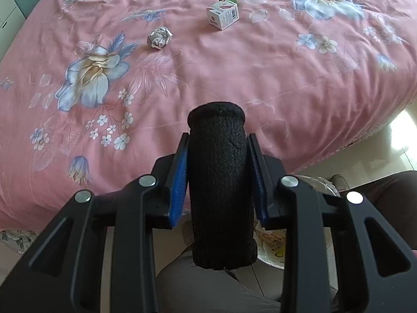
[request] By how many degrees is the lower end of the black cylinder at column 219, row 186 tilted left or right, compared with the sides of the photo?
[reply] 5 deg right
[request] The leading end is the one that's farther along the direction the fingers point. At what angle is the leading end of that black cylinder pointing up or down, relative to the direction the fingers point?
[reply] 42 deg up
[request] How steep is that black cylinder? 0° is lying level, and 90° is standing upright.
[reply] 6 deg
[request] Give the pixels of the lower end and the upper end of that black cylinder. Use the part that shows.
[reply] column 227, row 269 and column 212, row 102
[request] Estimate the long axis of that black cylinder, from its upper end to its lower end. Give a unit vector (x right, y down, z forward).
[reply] (0.07, 0.97, -0.24)
